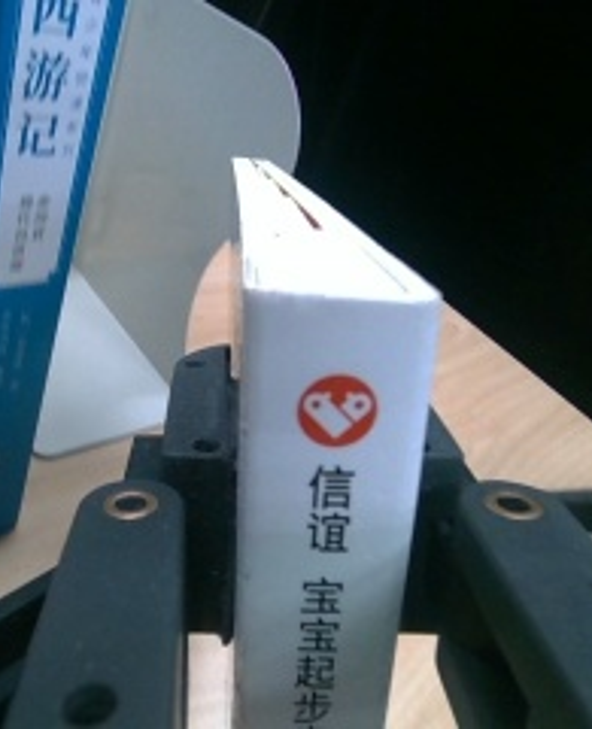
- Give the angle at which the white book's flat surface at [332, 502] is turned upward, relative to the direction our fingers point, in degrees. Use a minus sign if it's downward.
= -1
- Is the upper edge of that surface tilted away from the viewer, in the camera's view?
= No.
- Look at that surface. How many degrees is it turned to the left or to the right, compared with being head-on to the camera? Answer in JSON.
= {"direction": "right", "degrees": 7}
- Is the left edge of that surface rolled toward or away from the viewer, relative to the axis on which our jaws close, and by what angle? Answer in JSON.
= {"direction": "away", "degrees": 2}
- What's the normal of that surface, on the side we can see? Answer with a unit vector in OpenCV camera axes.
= [0.07, 0.32, -0.95]
